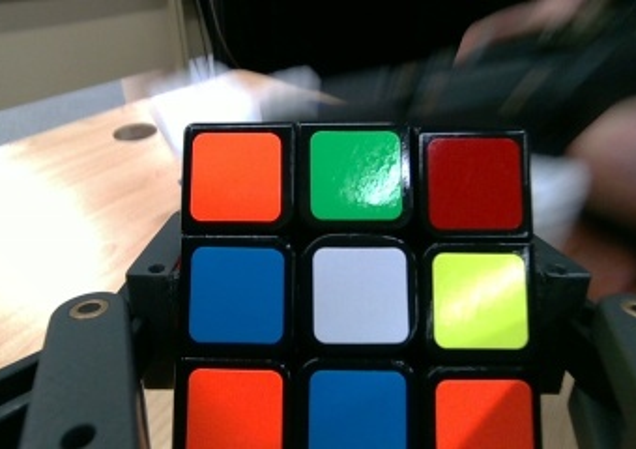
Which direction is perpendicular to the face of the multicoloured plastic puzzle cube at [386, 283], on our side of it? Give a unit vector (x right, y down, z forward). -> (-0.02, -0.02, -1.00)
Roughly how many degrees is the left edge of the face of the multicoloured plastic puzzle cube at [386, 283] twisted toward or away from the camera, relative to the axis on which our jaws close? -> Away by 4 degrees.
